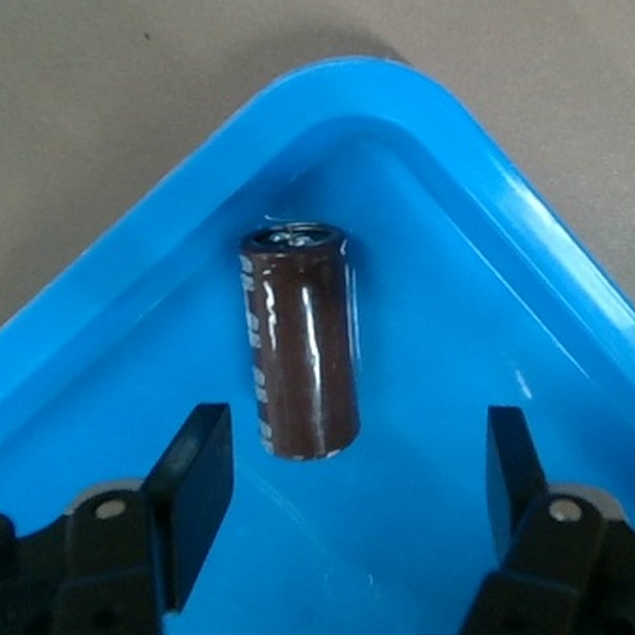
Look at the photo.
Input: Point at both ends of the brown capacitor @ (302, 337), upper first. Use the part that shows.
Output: (287, 222) and (319, 458)
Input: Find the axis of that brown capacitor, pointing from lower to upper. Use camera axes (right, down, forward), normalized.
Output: x=-0.13, y=-0.92, z=-0.37
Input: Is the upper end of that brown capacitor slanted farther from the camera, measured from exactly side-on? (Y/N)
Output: N
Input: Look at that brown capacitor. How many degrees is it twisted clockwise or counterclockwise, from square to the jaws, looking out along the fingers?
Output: CCW by 4°
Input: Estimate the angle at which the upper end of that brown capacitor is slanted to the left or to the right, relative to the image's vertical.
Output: left by 8°
